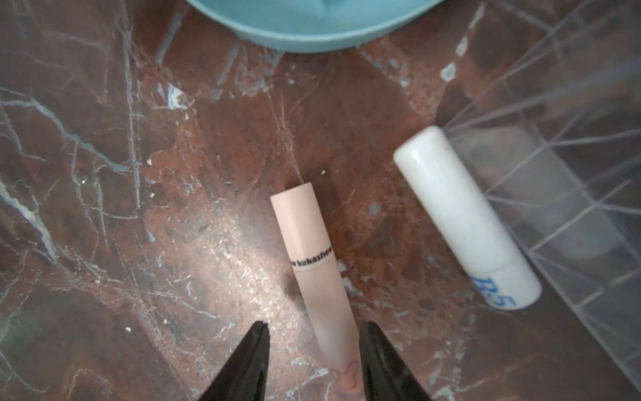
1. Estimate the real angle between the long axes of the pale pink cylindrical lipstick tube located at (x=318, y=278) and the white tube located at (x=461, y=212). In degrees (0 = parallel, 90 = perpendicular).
19°.
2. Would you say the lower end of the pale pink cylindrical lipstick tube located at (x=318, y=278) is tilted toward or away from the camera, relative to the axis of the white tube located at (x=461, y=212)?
Away from the camera.
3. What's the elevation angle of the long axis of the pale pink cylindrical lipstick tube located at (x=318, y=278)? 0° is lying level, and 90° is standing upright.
3°.
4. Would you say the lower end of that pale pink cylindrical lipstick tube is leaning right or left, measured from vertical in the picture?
Right.
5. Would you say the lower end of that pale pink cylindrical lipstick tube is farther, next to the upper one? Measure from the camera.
Yes.
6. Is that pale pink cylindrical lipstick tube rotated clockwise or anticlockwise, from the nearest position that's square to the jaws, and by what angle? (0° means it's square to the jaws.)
20° anticlockwise.
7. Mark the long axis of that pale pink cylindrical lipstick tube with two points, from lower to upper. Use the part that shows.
(x=357, y=392) and (x=288, y=189)
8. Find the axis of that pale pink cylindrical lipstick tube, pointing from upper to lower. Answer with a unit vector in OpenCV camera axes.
(0.32, 0.93, 0.15)
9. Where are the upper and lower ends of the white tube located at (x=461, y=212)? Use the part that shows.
(x=411, y=137) and (x=524, y=307)
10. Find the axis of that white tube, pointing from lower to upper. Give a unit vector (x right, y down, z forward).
(-0.59, -0.80, -0.04)
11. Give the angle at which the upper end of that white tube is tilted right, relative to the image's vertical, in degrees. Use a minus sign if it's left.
-34
